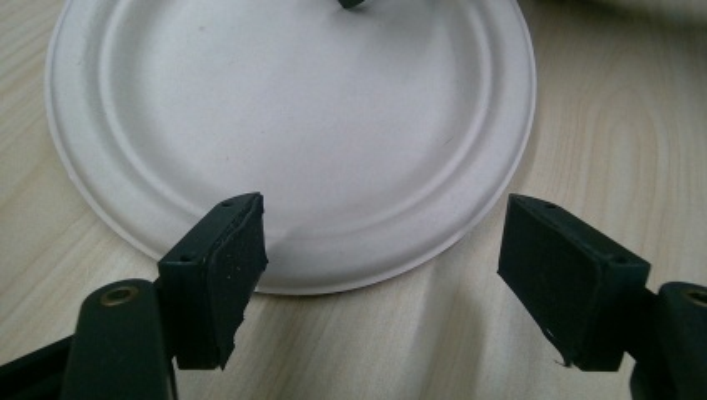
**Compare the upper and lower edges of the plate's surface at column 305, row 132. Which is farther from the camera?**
upper

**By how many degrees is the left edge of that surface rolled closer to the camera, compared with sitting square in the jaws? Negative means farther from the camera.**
3

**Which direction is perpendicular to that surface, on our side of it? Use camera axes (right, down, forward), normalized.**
x=0.05, y=-0.45, z=-0.89

